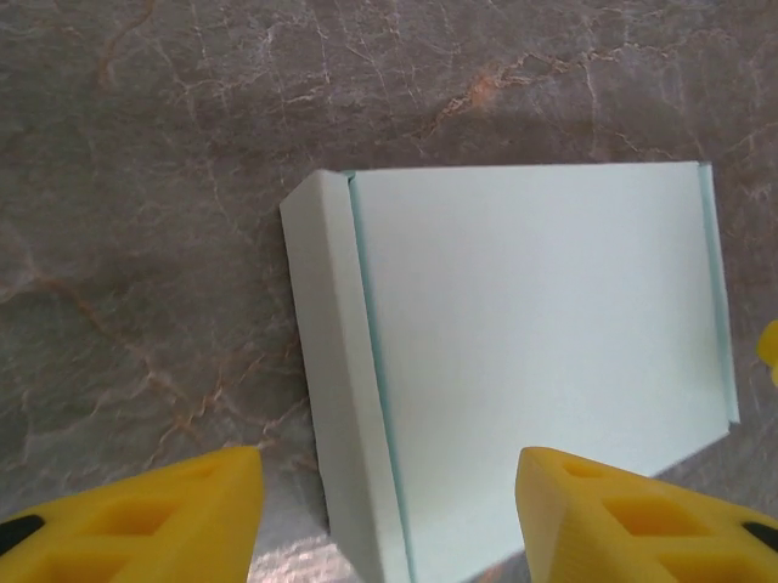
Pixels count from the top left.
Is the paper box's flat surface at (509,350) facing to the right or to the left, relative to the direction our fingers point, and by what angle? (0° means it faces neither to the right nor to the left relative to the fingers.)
33 deg right

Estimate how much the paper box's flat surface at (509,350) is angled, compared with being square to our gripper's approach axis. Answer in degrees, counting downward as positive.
-28

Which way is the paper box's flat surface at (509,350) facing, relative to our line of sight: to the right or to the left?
right

